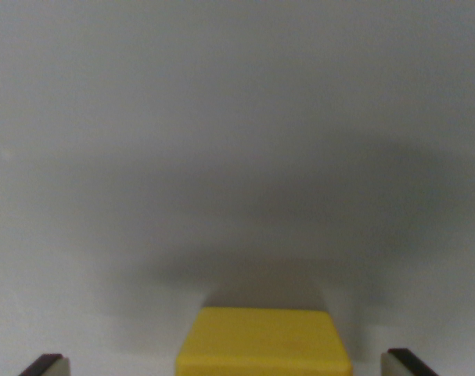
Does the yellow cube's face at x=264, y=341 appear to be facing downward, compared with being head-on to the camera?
Nope

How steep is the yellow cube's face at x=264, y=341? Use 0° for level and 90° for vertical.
86 degrees

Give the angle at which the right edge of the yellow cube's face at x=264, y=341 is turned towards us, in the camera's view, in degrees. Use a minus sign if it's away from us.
-4

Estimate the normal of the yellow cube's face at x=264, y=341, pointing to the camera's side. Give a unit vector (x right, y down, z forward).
(0.01, -0.99, -0.10)

